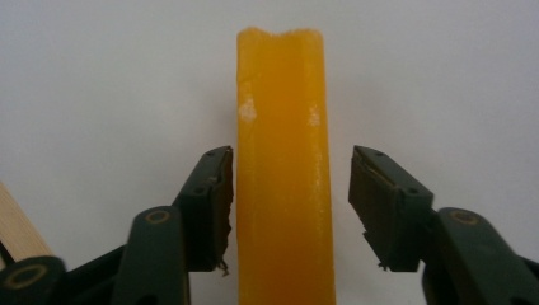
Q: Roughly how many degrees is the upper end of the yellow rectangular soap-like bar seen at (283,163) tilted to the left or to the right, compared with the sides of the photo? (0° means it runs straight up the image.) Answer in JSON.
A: {"direction": "left", "degrees": 3}
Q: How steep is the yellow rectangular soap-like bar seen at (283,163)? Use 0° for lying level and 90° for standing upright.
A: 1°.
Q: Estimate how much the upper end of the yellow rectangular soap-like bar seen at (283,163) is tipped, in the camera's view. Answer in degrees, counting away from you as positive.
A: 7
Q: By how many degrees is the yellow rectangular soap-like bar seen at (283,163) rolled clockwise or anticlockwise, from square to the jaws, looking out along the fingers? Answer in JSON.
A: {"direction": "anticlockwise", "degrees": 3}
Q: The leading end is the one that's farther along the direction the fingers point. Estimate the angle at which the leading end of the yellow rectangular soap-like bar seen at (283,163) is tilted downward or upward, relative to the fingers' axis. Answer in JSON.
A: {"direction": "up", "degrees": 65}
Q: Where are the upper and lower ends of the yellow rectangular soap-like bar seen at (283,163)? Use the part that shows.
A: (276,26) and (290,304)
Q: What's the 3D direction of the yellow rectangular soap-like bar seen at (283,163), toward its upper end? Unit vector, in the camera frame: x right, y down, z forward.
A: x=-0.04, y=-0.99, z=0.14
